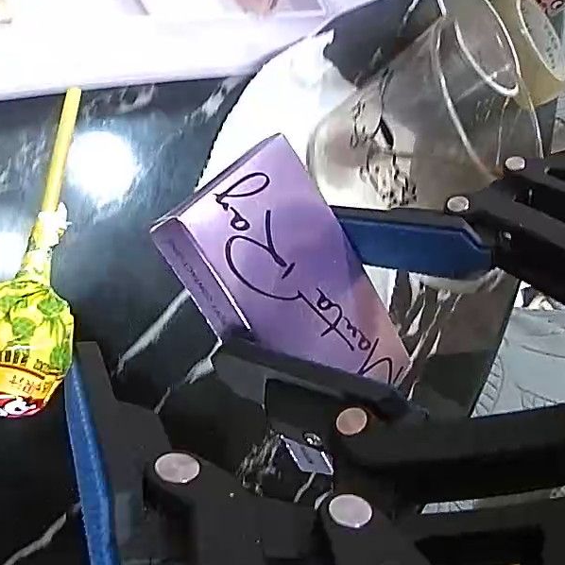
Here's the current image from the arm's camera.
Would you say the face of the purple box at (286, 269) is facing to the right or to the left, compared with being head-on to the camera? To the right.
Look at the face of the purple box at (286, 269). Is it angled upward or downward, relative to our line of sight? Upward.
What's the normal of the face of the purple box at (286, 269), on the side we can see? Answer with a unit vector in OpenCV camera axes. (0.64, -0.14, -0.75)
